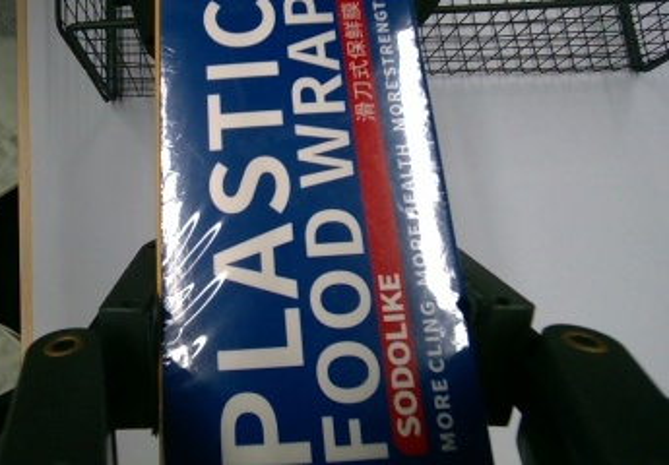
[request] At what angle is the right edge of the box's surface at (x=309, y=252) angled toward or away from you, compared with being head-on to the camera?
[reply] 6° away
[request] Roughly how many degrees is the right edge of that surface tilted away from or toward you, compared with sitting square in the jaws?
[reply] 2° toward
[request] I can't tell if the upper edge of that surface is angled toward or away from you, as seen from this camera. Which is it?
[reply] away
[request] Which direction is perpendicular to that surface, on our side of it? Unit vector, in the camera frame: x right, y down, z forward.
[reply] [0.15, -0.21, -0.97]
